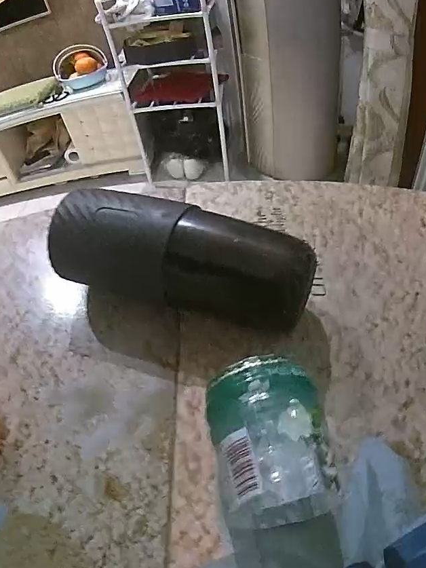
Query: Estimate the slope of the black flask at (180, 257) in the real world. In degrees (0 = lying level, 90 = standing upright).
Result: 7 degrees
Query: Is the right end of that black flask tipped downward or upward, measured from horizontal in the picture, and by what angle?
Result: 16 degrees down
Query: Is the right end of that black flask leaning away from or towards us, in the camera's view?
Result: Towards
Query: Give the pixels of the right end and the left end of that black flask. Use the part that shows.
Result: (308, 300) and (48, 227)
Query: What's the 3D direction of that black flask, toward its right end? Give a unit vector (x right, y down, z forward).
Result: (0.93, 0.30, -0.20)
